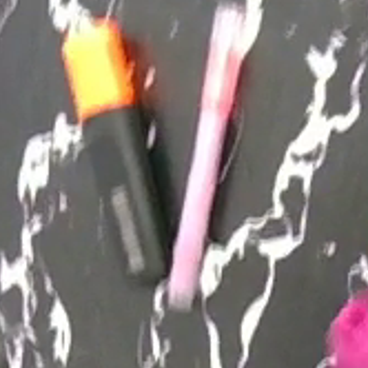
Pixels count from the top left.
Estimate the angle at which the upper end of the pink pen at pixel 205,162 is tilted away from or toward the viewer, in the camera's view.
2° toward the viewer
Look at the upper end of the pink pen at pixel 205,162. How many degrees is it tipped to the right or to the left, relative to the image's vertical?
10° to the right
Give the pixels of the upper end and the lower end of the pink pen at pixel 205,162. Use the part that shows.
234,5 and 179,309
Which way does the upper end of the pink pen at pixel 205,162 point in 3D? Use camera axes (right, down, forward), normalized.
(0.19, -0.98, -0.07)
